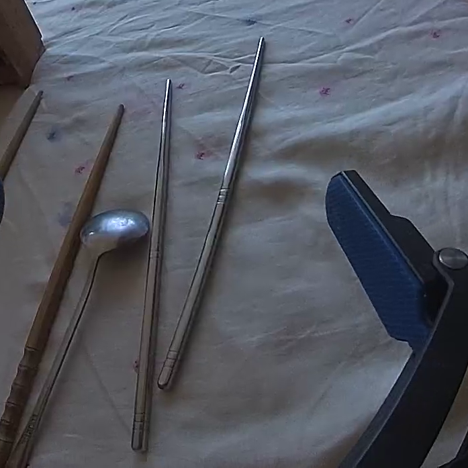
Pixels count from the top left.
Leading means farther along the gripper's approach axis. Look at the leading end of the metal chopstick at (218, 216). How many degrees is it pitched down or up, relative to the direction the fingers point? 28° up
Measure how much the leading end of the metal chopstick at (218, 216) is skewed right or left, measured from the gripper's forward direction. 21° right
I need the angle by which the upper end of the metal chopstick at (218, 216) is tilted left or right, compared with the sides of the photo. 16° right
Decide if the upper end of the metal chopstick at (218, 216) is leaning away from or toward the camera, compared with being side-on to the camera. Away from the camera
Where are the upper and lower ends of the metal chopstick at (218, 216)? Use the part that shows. (263, 37) and (161, 388)
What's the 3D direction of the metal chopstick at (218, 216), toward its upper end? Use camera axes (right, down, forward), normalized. [0.22, -0.89, 0.40]
